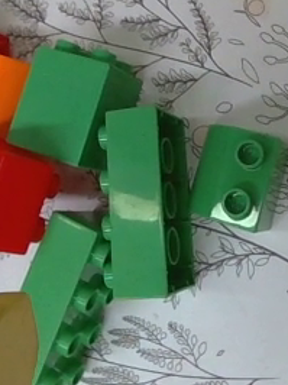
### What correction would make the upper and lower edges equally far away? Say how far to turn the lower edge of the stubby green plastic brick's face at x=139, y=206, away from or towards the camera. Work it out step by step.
Normal (right, down, forward): x=-0.36, y=-0.03, z=-0.93
Result: 0°.

